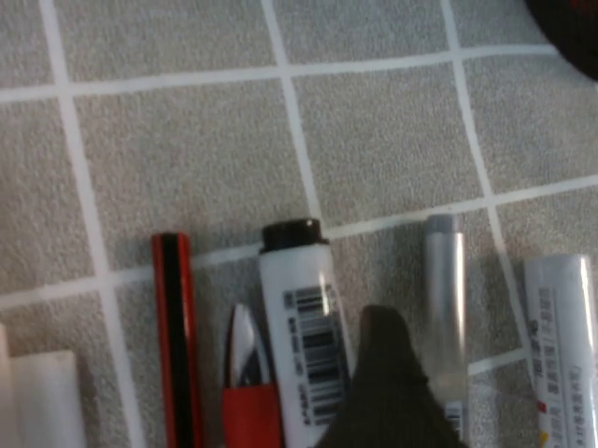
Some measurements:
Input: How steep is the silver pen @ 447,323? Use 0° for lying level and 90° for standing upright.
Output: 1°.
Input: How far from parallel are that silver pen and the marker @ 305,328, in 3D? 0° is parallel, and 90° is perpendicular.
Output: 7°.
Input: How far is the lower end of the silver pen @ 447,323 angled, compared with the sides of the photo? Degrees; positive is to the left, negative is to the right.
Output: -2
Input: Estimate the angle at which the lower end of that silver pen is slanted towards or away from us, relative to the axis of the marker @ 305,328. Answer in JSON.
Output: {"direction": "towards", "degrees": 3}
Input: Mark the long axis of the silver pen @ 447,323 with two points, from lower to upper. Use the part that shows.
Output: 451,439 and 444,214
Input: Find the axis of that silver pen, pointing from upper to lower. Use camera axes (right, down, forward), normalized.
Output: x=-0.01, y=0.99, z=-0.16
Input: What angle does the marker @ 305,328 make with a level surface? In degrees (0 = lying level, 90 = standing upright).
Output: 0°.
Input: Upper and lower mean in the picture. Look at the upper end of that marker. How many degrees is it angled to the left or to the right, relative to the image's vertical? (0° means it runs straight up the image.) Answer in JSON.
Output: {"direction": "left", "degrees": 6}
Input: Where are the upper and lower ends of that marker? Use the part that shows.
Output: 294,220 and 318,446
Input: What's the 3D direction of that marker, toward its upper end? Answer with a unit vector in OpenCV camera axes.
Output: x=-0.11, y=-0.98, z=0.14
